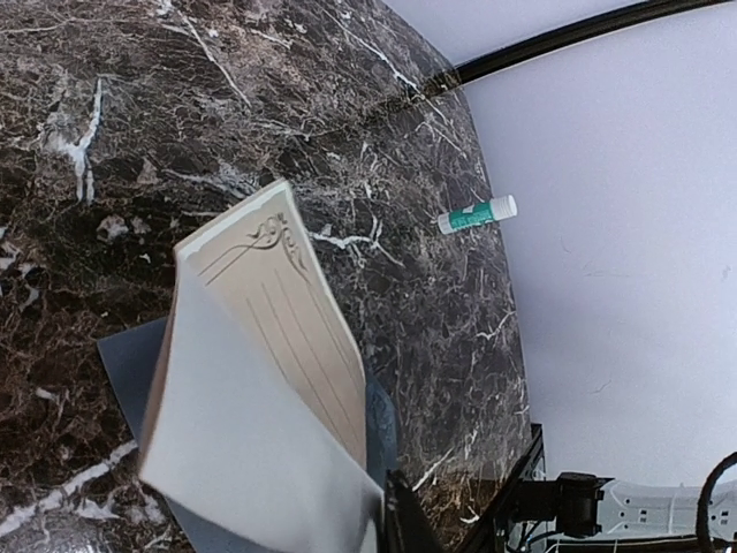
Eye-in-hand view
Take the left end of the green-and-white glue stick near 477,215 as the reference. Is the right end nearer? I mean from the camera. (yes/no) Yes
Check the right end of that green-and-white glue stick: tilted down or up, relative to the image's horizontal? Up
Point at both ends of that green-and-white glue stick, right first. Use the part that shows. 516,204 and 438,225
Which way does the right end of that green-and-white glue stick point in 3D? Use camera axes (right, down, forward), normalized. (0.80, -0.18, -0.57)
